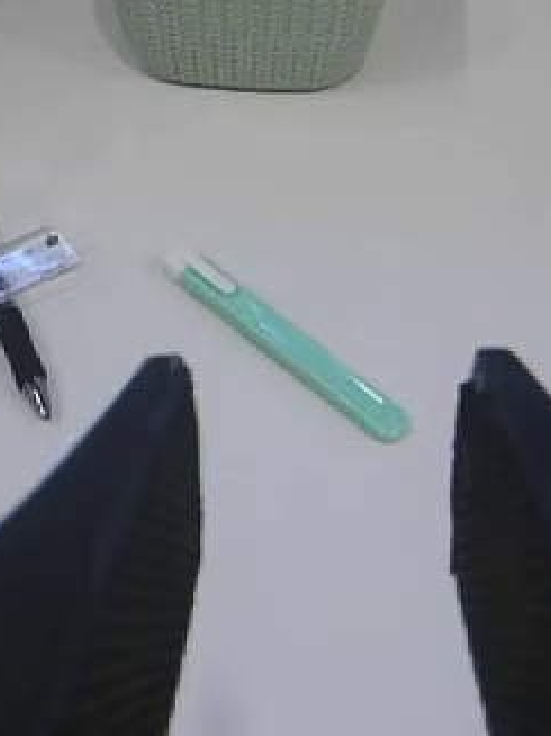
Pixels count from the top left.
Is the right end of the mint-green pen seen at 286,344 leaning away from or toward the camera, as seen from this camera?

toward the camera

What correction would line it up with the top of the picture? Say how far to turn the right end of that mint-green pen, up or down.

turn it up by 39°

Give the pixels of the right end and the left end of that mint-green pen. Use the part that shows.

404,438 and 171,252

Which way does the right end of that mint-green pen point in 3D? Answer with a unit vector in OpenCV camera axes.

[0.73, 0.58, -0.36]

